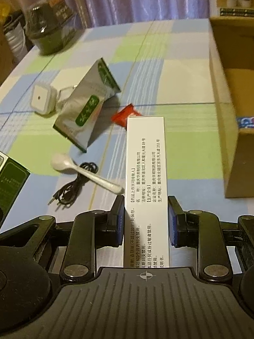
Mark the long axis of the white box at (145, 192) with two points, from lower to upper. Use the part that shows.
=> (146, 268) and (144, 116)
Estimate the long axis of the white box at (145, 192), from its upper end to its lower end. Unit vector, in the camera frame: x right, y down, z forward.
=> (-0.02, 0.93, -0.37)
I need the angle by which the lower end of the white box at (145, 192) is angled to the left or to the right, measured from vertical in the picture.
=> 1 deg right
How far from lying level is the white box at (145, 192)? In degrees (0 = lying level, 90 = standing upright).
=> 13 deg
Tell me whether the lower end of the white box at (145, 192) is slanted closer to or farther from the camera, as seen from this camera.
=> Closer
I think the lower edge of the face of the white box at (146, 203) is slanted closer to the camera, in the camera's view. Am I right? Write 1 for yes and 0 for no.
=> 1
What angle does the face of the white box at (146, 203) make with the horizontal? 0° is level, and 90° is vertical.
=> 15 deg
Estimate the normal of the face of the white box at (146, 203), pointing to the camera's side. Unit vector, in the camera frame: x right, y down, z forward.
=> (-0.09, -0.37, -0.92)
